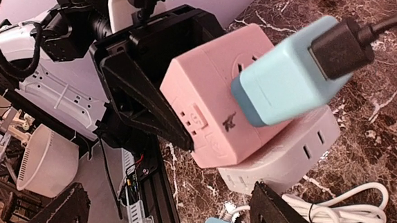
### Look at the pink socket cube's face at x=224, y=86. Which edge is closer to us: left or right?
left

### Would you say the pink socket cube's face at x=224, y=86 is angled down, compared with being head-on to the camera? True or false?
false

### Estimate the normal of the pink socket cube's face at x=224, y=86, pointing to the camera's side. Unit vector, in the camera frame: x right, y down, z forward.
(0.29, -0.26, -0.92)

